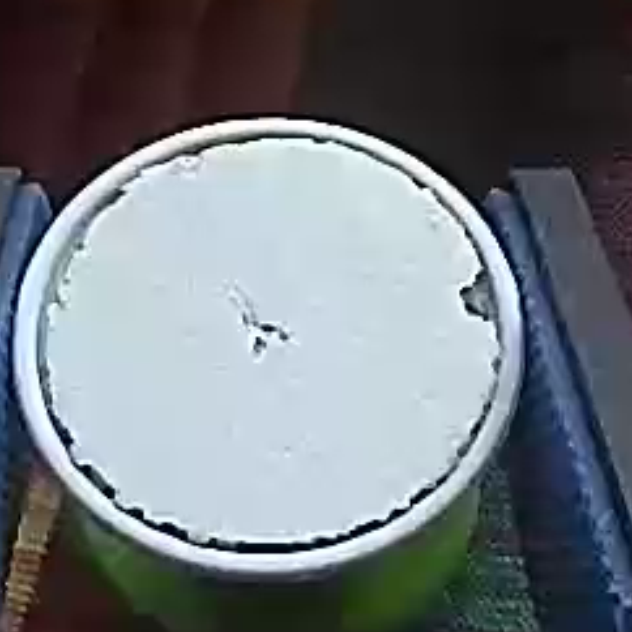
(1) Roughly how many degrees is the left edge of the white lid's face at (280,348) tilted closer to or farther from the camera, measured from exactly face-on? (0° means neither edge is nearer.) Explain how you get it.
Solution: Normal (right, down, forward): [-0.10, -0.33, -0.94]
Result: 7° farther
